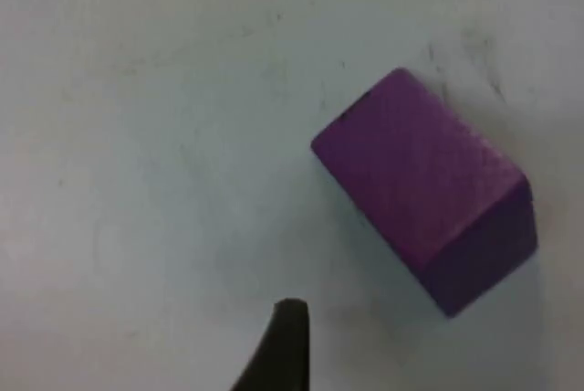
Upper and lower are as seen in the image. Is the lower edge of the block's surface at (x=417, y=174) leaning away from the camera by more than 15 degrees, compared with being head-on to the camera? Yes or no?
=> No.
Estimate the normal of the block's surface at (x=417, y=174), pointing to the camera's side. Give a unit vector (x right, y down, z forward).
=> [-0.32, -0.36, -0.88]
